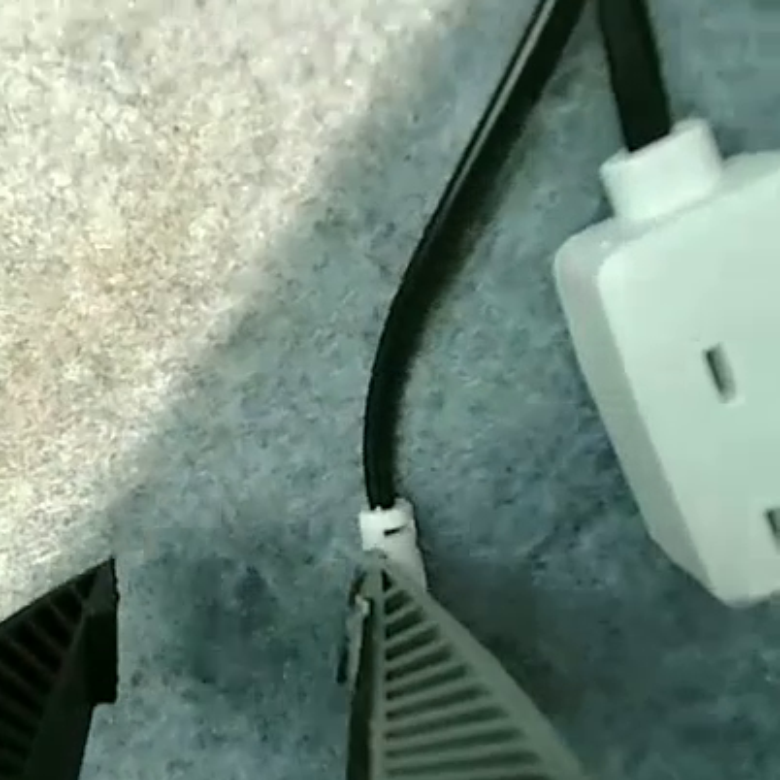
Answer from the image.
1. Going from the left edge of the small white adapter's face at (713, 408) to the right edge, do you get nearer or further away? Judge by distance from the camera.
Further away
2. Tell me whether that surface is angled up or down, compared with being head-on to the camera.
Down
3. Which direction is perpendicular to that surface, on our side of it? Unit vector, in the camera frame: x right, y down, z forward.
(0.09, 0.26, -0.96)
